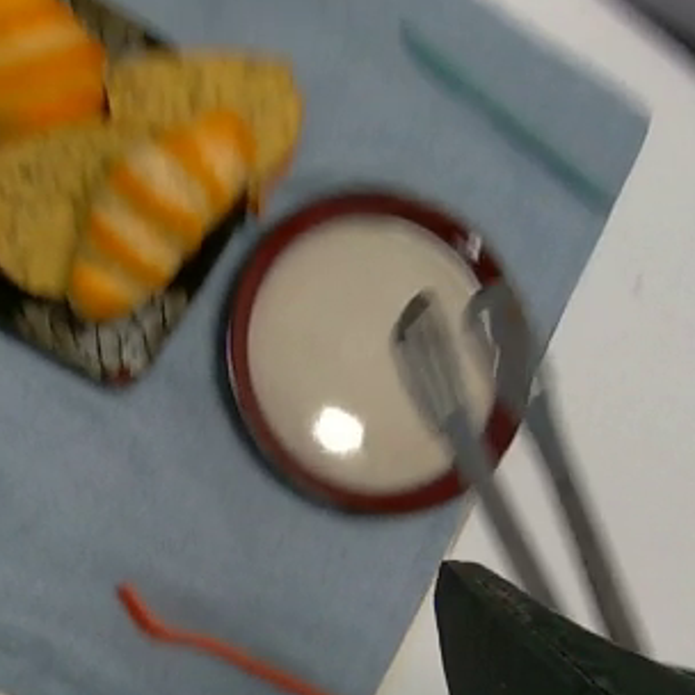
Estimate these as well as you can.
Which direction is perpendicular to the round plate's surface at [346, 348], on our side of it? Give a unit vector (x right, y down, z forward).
x=0.39, y=-0.19, z=-0.90
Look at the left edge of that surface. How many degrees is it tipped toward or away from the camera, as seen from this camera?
23° toward
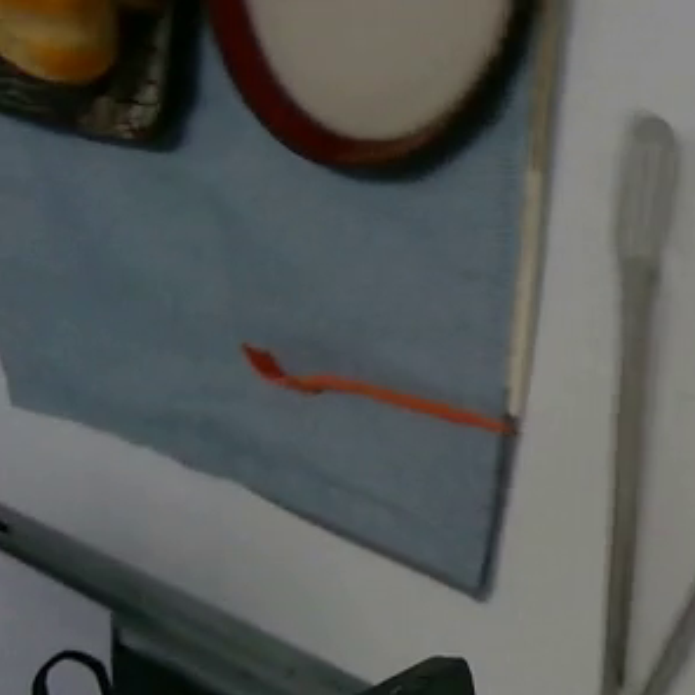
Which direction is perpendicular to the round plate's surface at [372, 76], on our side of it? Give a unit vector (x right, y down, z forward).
x=-0.73, y=0.00, z=-0.68
